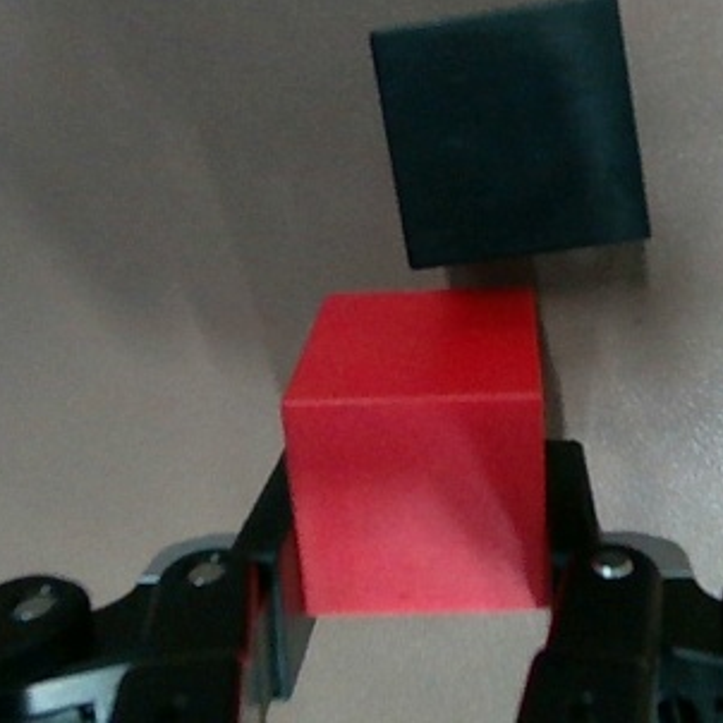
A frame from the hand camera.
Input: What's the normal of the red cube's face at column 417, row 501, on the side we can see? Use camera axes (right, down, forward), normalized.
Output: (-0.12, 0.34, -0.93)
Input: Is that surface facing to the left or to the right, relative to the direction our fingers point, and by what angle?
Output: 0°
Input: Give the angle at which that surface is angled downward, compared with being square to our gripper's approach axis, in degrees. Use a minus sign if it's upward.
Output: 0
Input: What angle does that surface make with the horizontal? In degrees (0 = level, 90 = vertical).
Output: 7°
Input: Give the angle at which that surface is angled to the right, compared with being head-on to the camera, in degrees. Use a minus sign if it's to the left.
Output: -4
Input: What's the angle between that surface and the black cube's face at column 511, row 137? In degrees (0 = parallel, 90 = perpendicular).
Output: 6°
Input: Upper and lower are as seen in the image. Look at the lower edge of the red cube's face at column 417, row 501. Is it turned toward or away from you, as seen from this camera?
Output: away from me
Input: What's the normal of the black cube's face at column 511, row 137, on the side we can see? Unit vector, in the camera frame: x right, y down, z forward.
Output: (-0.21, 0.39, -0.89)
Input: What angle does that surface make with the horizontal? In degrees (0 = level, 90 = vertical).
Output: 3°
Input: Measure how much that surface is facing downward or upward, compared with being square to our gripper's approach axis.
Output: 4° downward
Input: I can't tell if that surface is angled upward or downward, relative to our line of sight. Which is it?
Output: downward
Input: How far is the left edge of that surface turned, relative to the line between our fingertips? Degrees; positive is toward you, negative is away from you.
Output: -5
